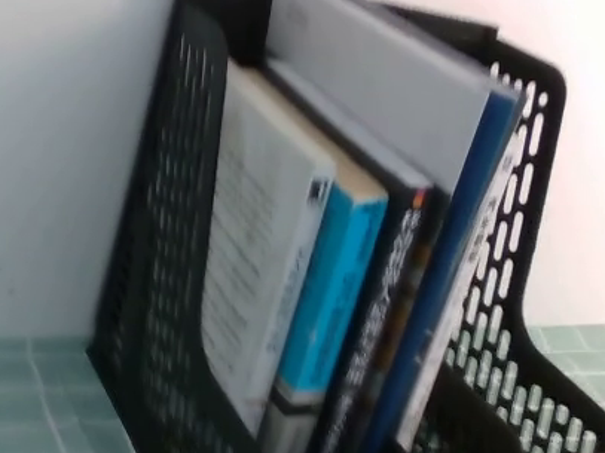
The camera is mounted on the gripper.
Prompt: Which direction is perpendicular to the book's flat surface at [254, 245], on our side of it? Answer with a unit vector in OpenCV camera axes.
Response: (-0.86, -0.02, -0.51)

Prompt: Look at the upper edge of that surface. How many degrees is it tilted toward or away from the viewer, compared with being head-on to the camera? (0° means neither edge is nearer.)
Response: 2° away from the viewer

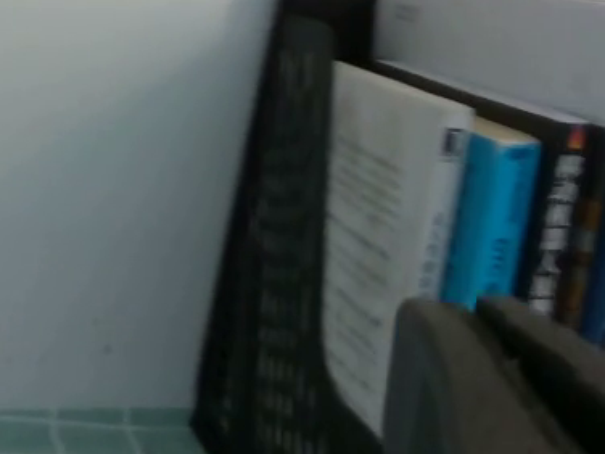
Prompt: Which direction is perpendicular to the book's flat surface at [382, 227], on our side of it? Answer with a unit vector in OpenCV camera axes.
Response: (-0.90, -0.05, -0.42)

